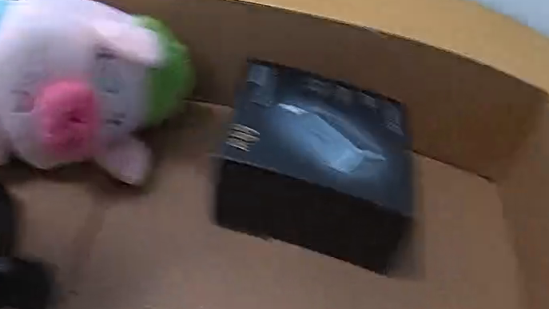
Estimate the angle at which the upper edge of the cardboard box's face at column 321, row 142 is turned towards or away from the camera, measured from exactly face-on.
52 degrees away from the camera

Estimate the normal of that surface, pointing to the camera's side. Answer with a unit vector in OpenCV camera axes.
x=0.16, y=-0.75, z=-0.65

